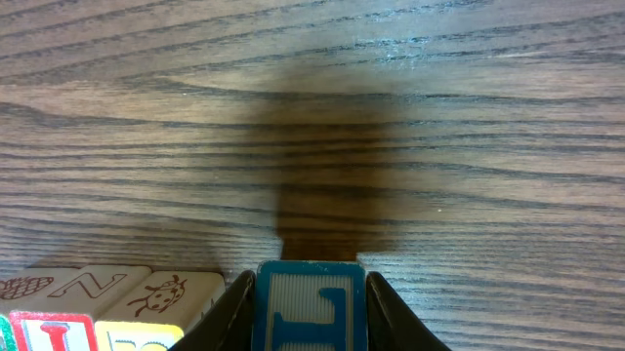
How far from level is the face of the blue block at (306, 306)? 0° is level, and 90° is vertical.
37°
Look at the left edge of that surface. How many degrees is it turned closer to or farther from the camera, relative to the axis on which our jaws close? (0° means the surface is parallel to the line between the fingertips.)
farther by 1°
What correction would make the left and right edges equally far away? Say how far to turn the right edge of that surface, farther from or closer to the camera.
turn it farther from the camera by 2°
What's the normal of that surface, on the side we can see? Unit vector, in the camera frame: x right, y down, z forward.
[-0.01, -0.42, -0.91]
